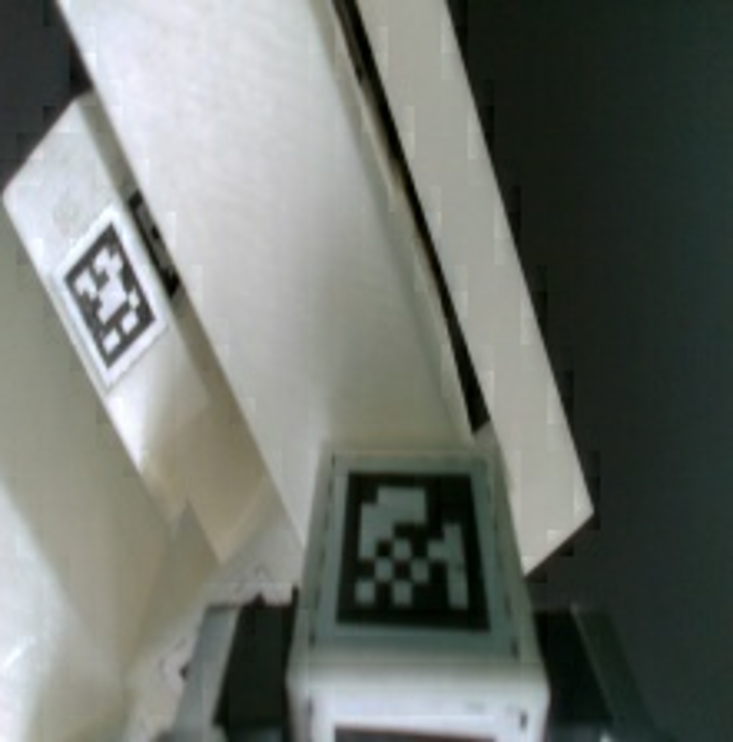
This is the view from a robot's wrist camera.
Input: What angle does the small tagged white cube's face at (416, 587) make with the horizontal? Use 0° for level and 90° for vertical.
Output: 81 degrees
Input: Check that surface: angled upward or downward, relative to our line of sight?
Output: upward
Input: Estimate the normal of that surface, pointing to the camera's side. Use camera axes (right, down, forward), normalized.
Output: (0.01, -0.86, -0.52)
